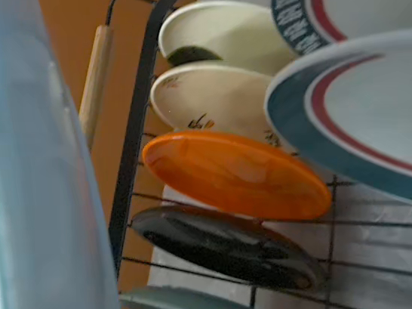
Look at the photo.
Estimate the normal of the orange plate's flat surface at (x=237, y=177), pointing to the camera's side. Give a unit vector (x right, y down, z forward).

(-0.29, 0.84, -0.46)

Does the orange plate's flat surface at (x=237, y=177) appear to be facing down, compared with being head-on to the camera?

yep

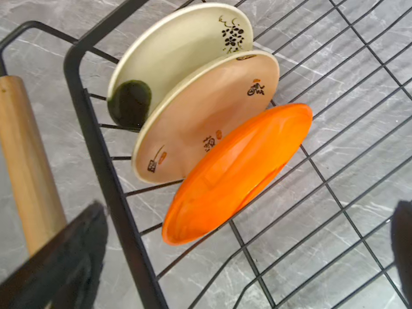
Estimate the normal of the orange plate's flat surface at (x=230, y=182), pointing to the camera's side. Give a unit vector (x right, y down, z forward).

(0.49, 0.68, -0.54)

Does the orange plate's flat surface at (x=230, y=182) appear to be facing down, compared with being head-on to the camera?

yep

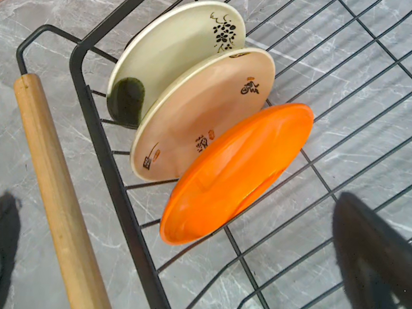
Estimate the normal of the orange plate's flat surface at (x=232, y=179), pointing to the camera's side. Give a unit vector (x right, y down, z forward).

(0.52, 0.70, -0.50)

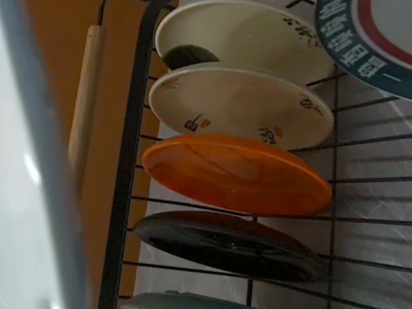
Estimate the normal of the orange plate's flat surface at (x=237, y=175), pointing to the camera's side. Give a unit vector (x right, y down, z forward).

(-0.20, 0.87, -0.46)

